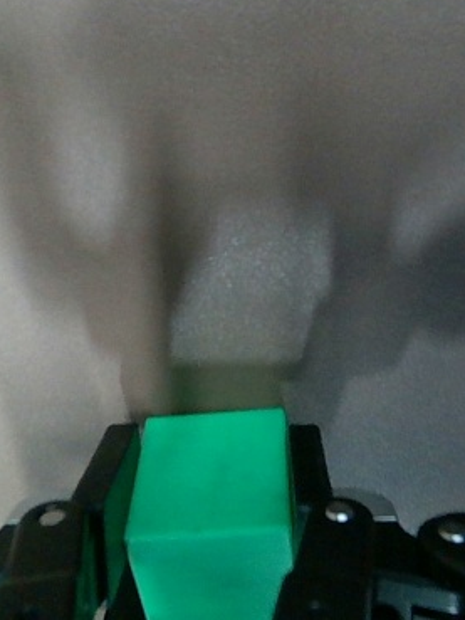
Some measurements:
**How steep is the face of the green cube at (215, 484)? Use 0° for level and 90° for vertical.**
89 deg

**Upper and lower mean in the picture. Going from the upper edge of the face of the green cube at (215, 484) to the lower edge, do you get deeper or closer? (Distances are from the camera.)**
closer

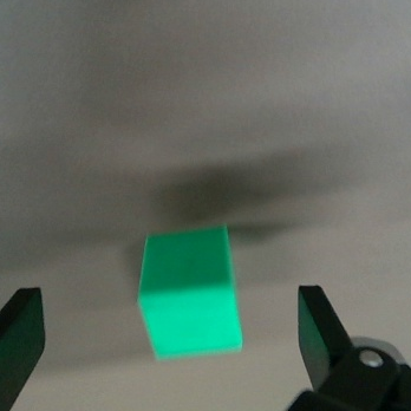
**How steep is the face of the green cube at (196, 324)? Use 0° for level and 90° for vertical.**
6 deg

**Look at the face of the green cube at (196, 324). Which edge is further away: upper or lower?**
the lower edge

